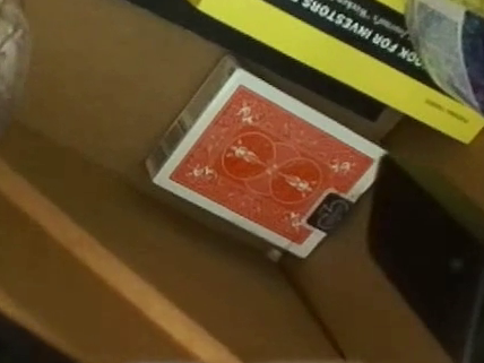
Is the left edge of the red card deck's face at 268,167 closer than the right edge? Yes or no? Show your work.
Normal (right, down, forward): x=0.29, y=0.52, z=-0.80
Result: yes
